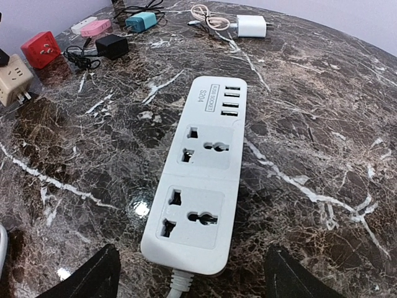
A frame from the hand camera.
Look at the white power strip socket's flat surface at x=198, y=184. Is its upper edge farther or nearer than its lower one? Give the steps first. Normal (right, down, forward): [-0.10, -0.58, -0.81]
Result: Farther
